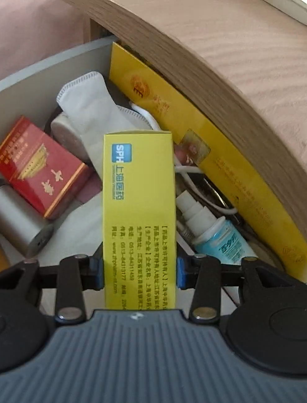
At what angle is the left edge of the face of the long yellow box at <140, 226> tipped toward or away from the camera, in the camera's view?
Toward by 2°

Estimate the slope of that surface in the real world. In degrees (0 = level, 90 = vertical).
16°

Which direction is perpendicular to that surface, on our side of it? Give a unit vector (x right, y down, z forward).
x=0.09, y=-0.06, z=-0.99

